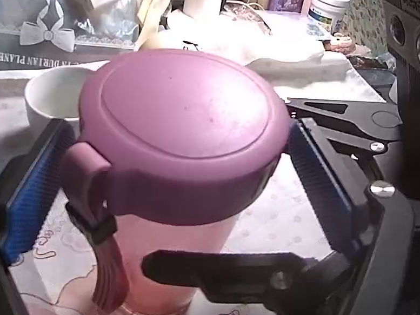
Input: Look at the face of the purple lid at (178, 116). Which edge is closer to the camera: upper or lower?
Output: Lower
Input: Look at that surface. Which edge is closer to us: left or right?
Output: Left
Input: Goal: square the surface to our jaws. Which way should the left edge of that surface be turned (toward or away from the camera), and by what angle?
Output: Turn it 8 deg away from the camera
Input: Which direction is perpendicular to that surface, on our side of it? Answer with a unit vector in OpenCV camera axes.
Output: x=0.19, y=-0.65, z=-0.74
